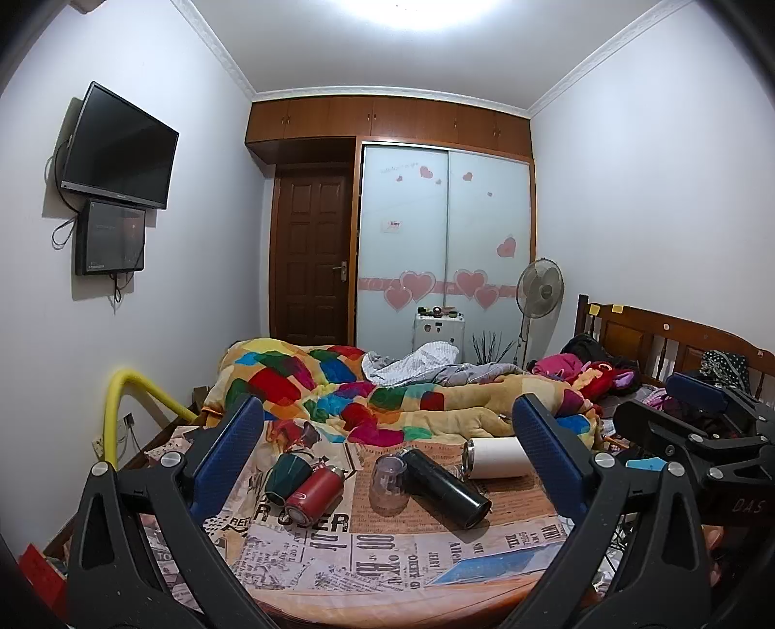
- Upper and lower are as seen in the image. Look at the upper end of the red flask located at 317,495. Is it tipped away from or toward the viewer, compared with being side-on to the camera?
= Away from the viewer.
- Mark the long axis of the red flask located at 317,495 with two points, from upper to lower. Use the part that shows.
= 340,468 and 293,521
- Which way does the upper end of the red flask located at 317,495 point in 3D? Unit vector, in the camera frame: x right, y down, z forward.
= [0.36, -0.19, 0.91]
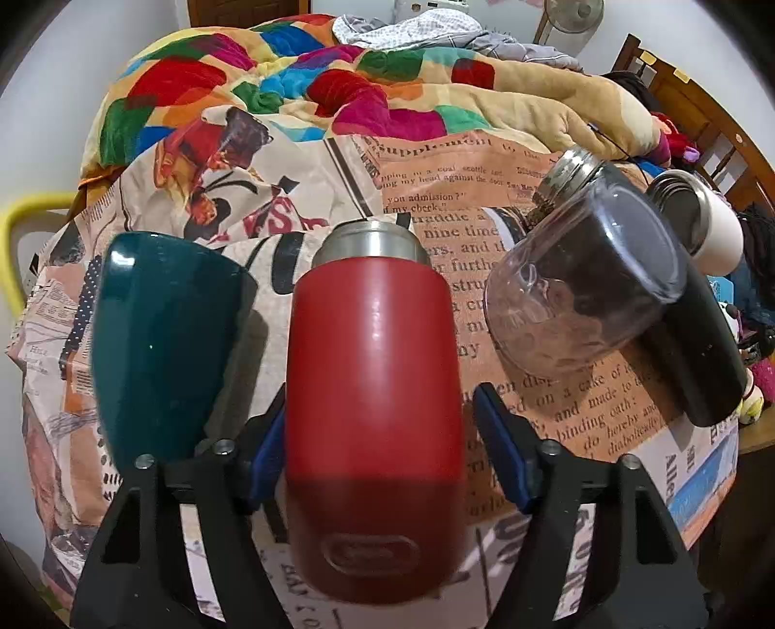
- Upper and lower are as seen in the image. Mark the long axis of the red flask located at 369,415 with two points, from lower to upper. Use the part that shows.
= 379,604 and 366,221
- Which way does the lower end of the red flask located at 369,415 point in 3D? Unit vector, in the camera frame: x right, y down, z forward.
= [0.04, 0.95, -0.31]
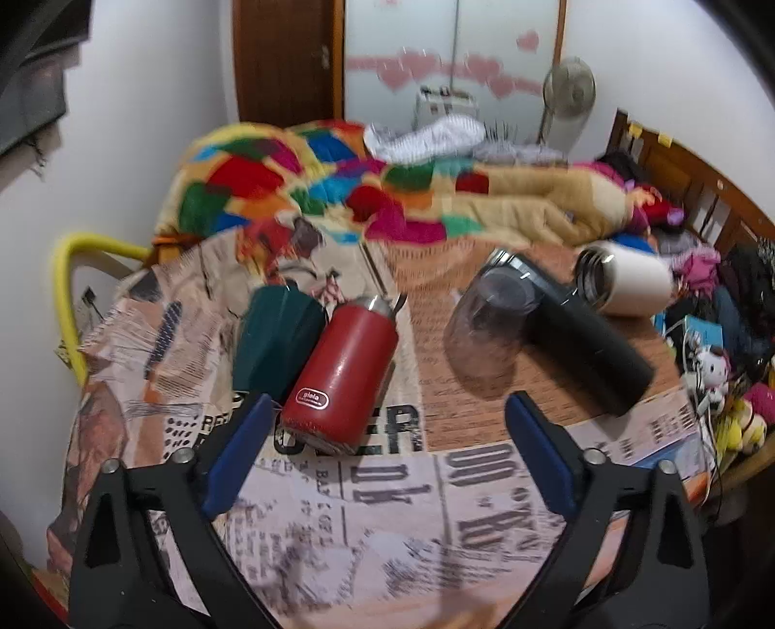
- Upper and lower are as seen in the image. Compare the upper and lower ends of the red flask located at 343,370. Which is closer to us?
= The lower end.
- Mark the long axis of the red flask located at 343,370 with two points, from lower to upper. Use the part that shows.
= 311,445 and 376,295
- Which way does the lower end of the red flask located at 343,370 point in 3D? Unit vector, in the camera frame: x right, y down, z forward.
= [-0.28, 0.72, -0.63]
